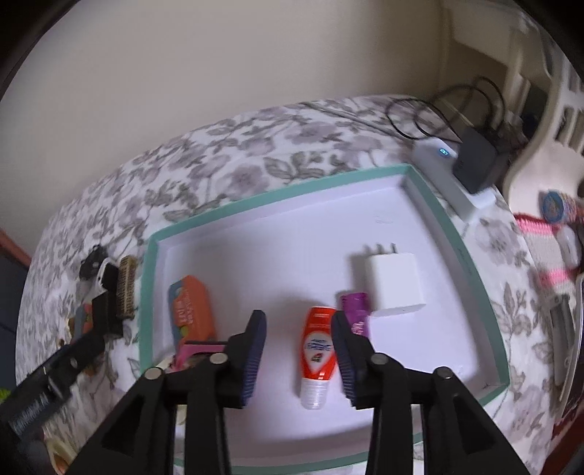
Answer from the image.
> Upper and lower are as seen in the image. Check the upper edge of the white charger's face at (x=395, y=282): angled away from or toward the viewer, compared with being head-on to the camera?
away from the viewer
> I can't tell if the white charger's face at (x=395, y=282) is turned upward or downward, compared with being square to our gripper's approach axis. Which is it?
upward
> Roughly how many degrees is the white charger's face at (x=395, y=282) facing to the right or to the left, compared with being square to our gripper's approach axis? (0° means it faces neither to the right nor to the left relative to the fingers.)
to the left by 11 degrees
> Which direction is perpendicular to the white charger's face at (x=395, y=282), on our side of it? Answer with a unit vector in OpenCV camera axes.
x=-0.16, y=-0.52, z=-0.84
